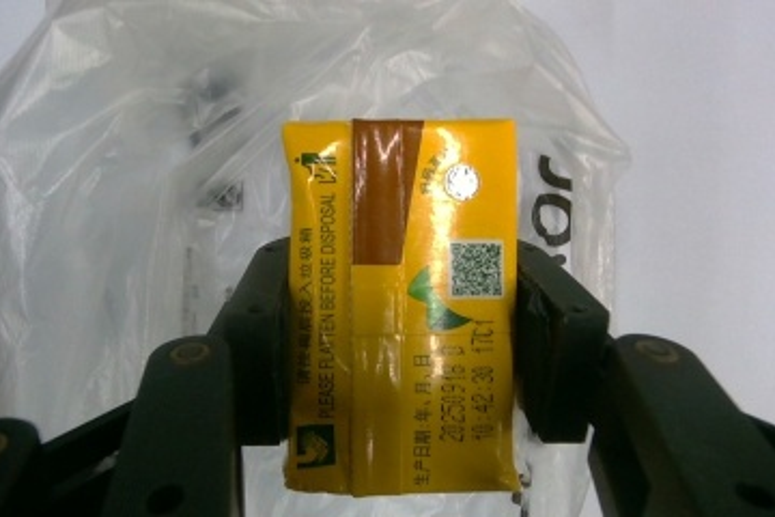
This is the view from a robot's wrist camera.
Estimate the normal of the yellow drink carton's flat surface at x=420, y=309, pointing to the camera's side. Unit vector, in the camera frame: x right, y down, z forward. x=0.13, y=-0.03, z=-0.99
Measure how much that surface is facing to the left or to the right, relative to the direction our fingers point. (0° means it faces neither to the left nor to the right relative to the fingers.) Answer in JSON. {"direction": "right", "degrees": 5}
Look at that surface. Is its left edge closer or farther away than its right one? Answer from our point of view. Closer.
